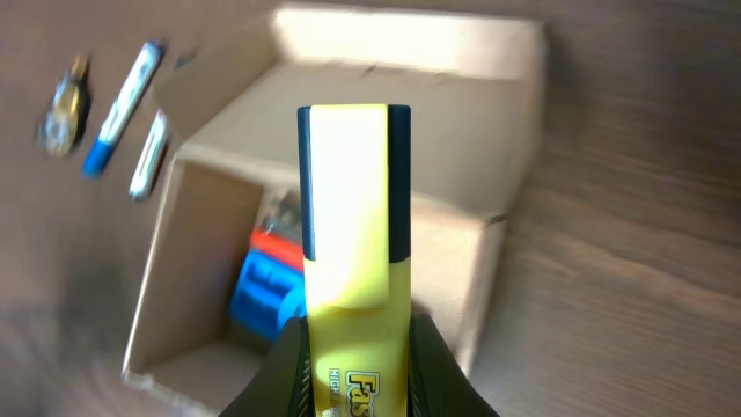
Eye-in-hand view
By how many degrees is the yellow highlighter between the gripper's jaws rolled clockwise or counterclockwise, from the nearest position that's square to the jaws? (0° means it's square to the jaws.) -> Counterclockwise by 1°
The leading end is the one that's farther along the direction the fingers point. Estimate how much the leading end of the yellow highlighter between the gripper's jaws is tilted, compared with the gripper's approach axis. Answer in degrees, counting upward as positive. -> 74
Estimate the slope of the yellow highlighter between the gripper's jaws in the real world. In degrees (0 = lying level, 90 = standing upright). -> 14°
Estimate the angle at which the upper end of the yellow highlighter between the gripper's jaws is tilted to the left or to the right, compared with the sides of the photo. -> 0°
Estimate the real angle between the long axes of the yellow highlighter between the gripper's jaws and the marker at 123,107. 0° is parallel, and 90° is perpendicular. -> 29°
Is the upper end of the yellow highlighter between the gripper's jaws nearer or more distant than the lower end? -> Nearer
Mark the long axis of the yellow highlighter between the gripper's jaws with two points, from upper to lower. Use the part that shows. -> 357,104 and 360,416
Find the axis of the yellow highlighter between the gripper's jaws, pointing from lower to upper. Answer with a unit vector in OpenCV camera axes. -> [0.00, -0.99, -0.15]
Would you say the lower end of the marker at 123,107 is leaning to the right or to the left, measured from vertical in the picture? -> To the left
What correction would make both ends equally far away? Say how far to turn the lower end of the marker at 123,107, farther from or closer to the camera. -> Turn it closer to the camera by 6°
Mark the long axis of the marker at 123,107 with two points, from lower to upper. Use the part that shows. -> 88,176 and 157,40
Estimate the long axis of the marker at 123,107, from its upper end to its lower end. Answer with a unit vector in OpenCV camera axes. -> [-0.48, 0.88, 0.04]
